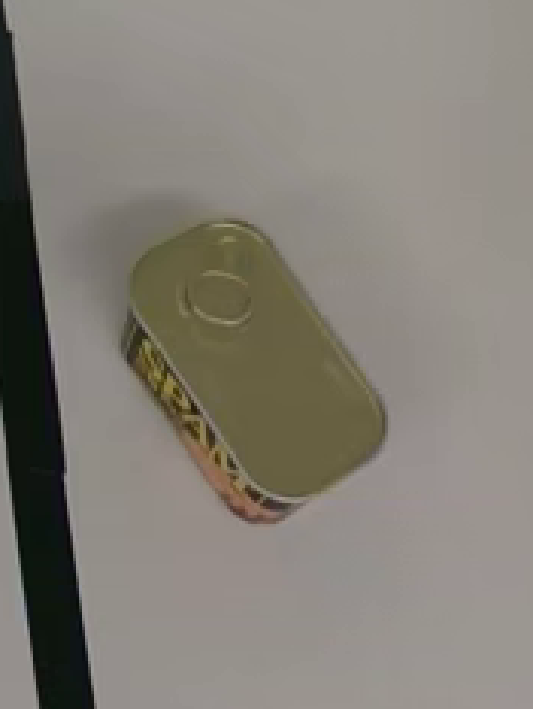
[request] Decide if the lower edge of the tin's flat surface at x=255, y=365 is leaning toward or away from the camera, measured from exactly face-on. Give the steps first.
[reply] Normal (right, down, forward): (0.18, -0.34, -0.92)
Result: toward the camera
